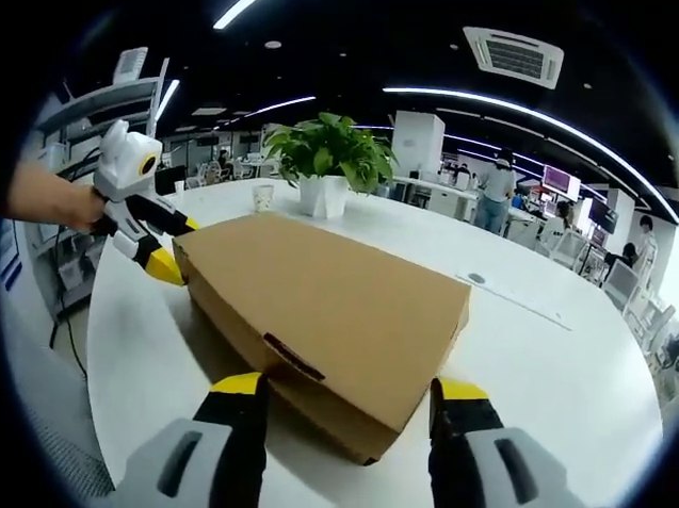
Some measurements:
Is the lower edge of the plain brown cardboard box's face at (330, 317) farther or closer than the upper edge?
Closer
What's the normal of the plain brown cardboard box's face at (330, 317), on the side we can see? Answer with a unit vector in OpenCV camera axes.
x=0.08, y=-0.90, z=-0.44
